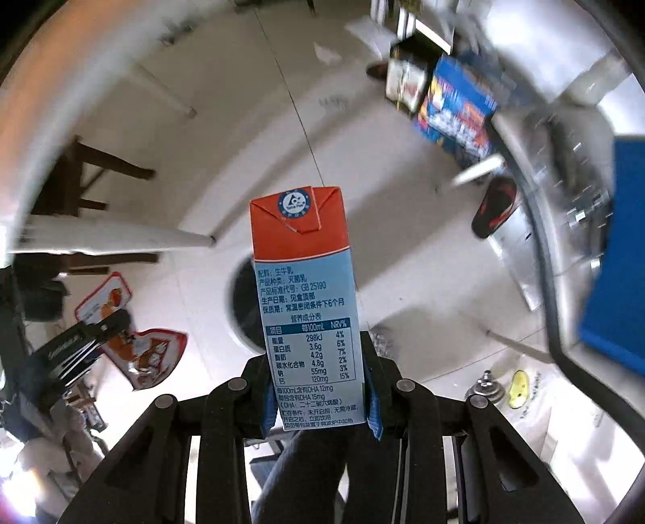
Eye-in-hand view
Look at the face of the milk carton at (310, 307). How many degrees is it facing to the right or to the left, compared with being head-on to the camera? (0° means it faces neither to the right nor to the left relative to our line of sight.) Left by 4°.
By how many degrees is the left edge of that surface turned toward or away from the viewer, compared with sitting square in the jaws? Away by 2°.
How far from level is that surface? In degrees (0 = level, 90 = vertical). 7°.
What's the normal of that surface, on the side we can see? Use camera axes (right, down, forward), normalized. [-0.02, -0.02, -1.00]
